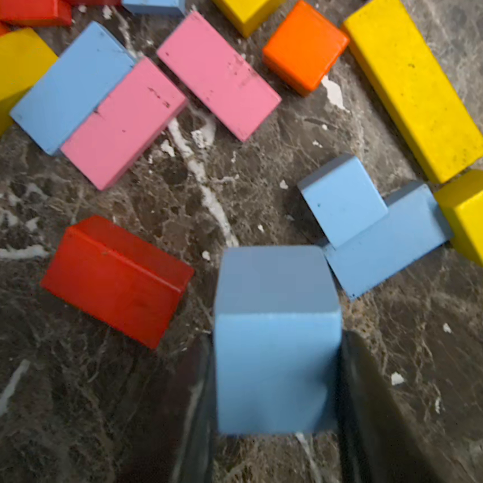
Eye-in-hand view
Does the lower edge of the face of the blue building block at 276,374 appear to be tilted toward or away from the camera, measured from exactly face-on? away
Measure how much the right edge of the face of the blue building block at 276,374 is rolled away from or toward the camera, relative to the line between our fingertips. 1° away
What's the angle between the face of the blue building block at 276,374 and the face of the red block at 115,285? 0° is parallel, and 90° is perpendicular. 4°
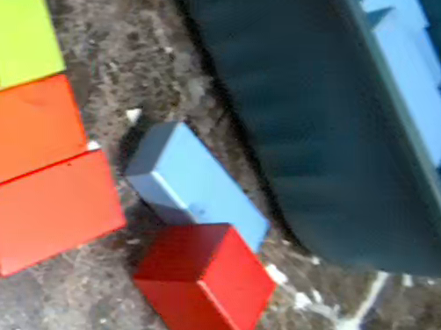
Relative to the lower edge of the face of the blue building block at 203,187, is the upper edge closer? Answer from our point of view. nope
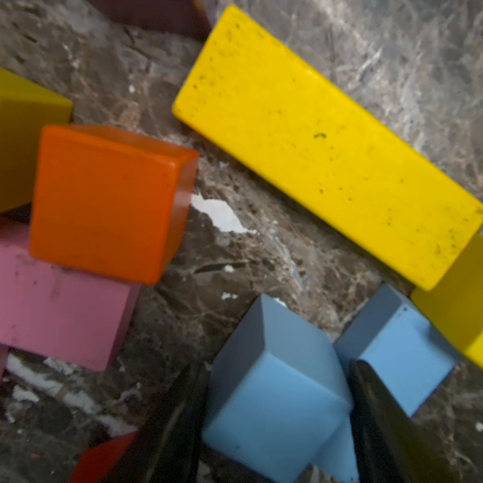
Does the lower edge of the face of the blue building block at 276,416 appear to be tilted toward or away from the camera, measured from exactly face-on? away
